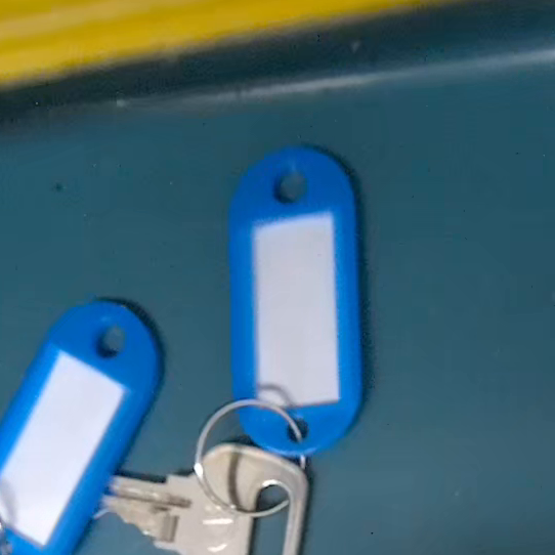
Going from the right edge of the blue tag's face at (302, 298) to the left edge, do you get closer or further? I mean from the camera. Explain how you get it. Normal (right, down, forward): x=-0.30, y=-0.36, z=-0.88
Result: Further
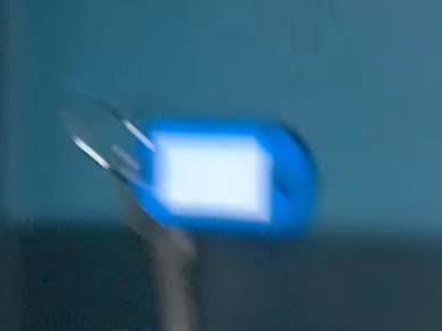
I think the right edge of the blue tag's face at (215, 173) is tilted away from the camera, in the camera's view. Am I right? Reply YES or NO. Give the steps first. Normal (right, down, forward): x=-0.72, y=-0.24, z=-0.65
Result: NO
